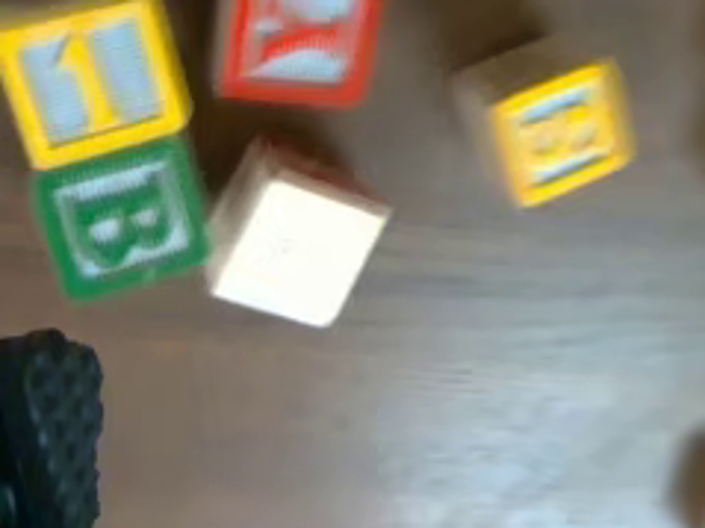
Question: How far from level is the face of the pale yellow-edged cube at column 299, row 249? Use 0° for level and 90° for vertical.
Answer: 1°.

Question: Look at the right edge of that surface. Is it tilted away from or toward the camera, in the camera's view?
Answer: Away.

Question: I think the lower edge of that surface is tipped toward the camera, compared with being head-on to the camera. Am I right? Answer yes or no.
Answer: No.

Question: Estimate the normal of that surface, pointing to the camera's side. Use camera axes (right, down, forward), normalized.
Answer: (0.22, 0.43, -0.88)

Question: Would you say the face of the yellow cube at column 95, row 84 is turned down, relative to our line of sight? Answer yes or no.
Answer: Yes.

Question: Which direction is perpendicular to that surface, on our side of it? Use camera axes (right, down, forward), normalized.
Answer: (0.23, 0.41, -0.88)

